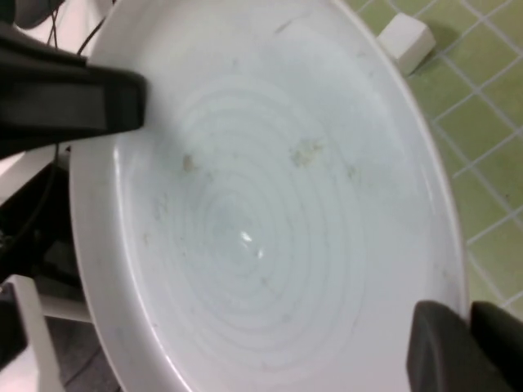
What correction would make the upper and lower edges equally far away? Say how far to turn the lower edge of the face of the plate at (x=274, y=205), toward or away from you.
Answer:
turn it 10° toward me
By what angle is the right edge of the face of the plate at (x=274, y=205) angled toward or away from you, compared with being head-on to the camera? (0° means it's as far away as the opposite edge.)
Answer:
43° toward
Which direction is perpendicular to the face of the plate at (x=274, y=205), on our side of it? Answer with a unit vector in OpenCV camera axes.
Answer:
[-0.69, 0.11, -0.71]
